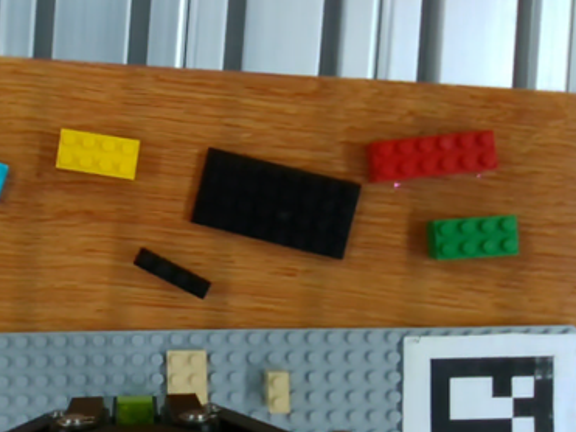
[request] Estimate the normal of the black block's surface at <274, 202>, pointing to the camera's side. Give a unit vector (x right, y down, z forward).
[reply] [0.16, -0.01, -0.99]
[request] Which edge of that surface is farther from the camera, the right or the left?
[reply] Right
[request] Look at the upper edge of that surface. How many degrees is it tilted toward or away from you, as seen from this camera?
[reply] Away by 2°
